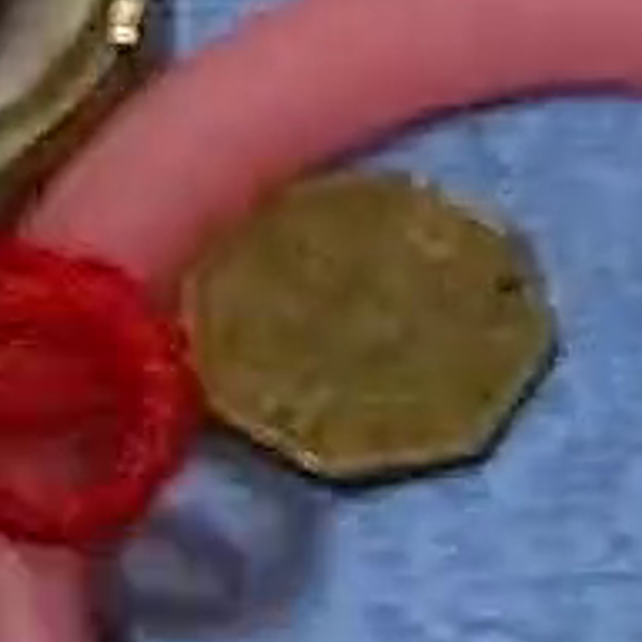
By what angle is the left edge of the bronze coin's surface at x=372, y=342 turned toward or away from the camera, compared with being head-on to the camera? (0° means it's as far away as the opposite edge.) away by 4 deg
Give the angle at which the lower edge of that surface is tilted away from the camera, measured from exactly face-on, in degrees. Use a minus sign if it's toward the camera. -27
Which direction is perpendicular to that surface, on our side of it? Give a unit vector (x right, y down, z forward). x=-0.08, y=-0.46, z=-0.88
